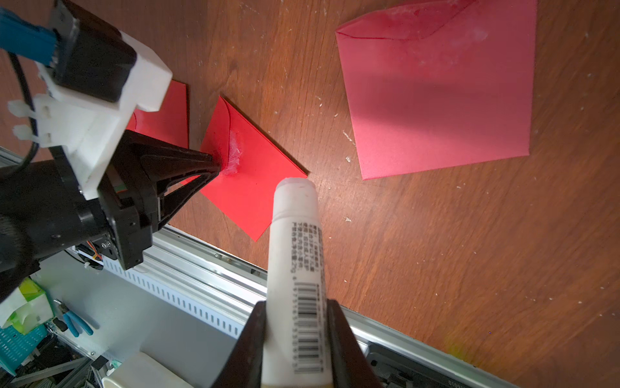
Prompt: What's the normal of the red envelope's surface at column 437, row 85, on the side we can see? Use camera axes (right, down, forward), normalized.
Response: (-0.29, 0.38, -0.88)

